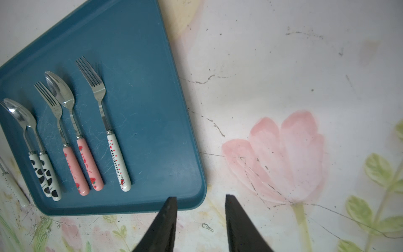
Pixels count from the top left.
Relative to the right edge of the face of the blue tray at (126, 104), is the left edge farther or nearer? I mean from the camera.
Farther.

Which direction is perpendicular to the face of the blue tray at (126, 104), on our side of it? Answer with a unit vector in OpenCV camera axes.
(-0.26, 0.20, -0.94)

